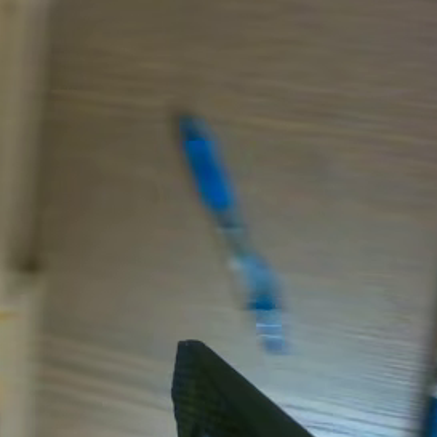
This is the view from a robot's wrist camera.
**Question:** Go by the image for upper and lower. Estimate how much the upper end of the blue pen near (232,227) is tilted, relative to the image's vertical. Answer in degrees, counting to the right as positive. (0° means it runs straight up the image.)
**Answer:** -23

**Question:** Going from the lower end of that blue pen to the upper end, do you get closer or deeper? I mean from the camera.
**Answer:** Closer.

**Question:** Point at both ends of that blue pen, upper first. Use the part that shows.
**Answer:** (184,116) and (285,350)

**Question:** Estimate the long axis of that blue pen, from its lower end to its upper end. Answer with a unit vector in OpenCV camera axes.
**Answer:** (-0.37, -0.91, -0.18)

